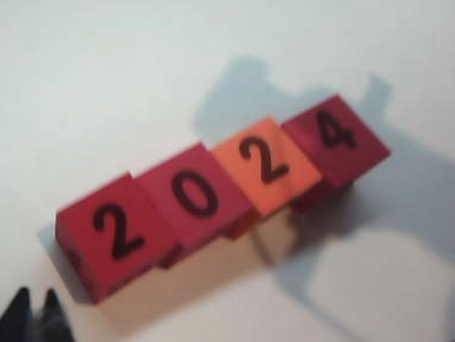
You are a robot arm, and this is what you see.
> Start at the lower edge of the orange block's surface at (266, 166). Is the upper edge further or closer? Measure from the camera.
further
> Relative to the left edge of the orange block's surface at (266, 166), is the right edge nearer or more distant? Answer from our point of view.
more distant
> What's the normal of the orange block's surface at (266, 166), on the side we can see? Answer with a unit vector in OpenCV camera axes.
x=0.28, y=-0.42, z=-0.86
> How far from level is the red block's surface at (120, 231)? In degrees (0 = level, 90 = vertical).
1°
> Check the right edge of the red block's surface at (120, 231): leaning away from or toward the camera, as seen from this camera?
away
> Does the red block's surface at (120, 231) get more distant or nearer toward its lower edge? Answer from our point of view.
nearer
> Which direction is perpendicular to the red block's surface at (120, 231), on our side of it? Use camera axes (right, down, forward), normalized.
x=0.31, y=-0.41, z=-0.86
